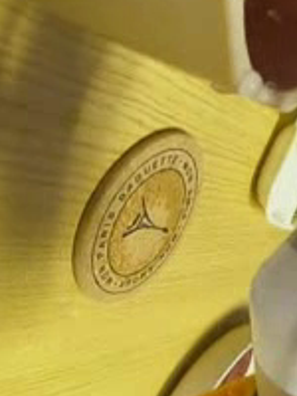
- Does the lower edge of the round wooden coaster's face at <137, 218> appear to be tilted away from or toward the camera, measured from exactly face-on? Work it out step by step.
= Normal (right, down, forward): x=0.78, y=0.34, z=-0.52
Result: Away
